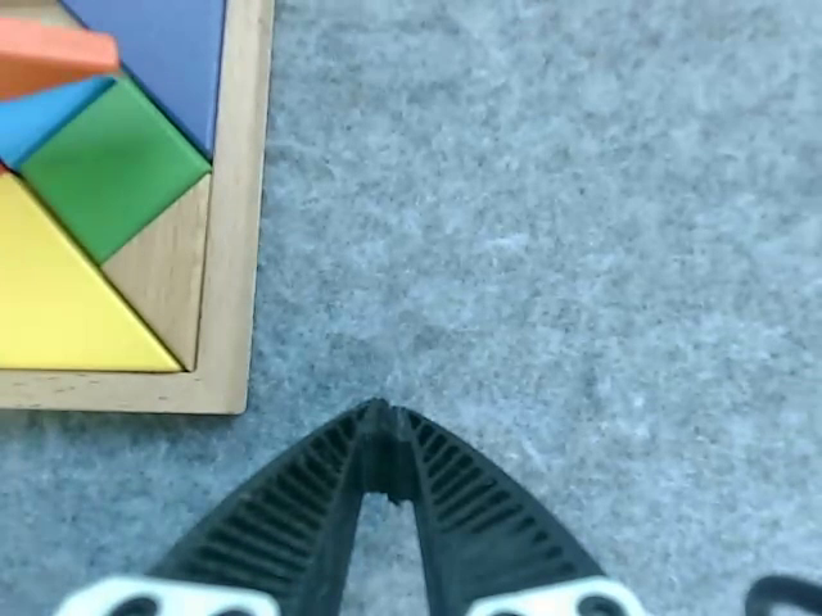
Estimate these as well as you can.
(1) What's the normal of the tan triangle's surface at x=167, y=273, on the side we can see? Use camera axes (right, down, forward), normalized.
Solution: x=-0.04, y=-0.15, z=-0.99
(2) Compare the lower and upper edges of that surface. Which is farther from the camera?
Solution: Upper.
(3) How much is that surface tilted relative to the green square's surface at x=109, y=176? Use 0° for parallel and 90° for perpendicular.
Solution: 1 degree.
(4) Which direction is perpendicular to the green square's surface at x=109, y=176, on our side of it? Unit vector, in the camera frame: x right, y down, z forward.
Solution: x=-0.06, y=-0.15, z=-0.99
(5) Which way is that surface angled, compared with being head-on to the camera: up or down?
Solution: Up.
